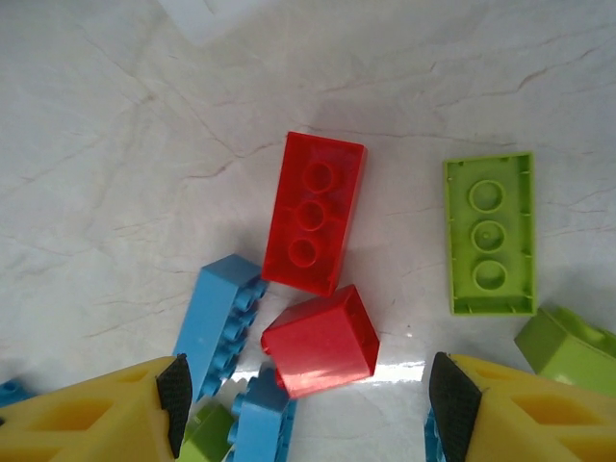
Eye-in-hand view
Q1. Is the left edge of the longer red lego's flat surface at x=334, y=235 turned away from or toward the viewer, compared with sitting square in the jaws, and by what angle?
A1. 15 degrees away

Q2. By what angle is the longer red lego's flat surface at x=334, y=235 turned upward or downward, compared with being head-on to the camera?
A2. 7 degrees down

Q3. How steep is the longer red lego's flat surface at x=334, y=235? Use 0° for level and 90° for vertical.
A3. 1 degree

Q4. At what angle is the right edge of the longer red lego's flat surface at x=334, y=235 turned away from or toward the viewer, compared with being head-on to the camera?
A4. 11 degrees toward

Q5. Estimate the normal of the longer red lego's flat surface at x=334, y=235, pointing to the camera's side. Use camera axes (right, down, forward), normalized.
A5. x=-0.26, y=0.11, z=-0.96

